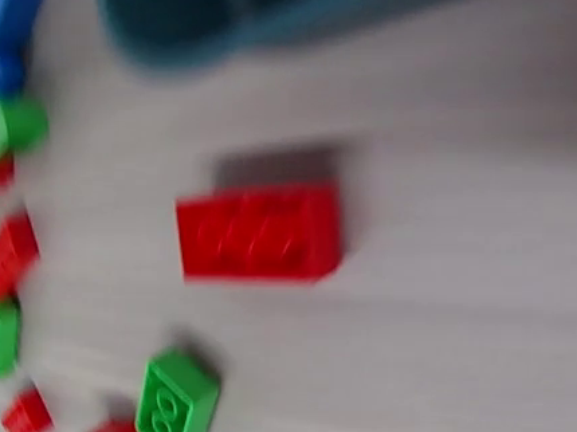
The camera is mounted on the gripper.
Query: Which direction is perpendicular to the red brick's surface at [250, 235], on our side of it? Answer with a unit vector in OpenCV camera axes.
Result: (-0.54, 0.14, -0.83)
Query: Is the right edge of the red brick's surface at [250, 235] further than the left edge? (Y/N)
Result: N
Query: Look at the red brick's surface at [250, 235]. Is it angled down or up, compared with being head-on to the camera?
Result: down
